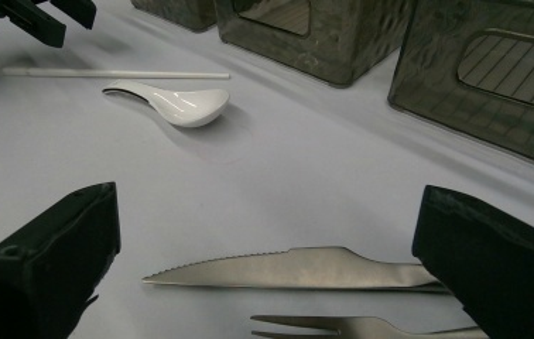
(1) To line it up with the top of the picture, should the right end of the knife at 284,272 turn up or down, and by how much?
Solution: 0°
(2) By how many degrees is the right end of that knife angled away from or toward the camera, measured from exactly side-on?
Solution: toward by 1°
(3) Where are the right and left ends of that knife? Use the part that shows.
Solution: 444,271 and 144,272
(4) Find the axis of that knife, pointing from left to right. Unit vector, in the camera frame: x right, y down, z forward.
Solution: x=1.00, y=-0.05, z=-0.05
